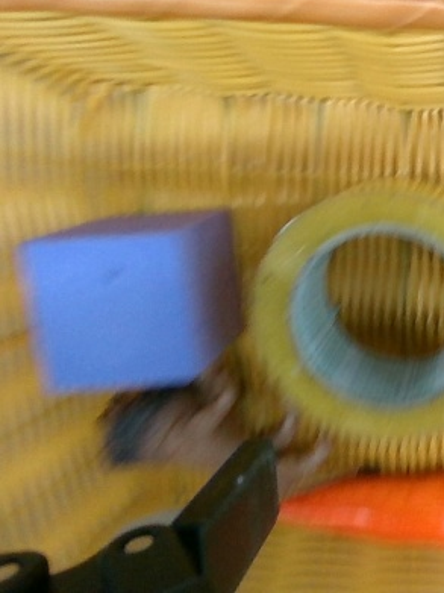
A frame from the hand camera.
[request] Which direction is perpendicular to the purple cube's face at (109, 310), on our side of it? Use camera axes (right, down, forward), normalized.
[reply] (-0.35, 0.27, -0.90)
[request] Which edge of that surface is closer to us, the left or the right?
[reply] the right edge
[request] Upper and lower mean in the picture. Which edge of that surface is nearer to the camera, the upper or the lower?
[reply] the upper edge
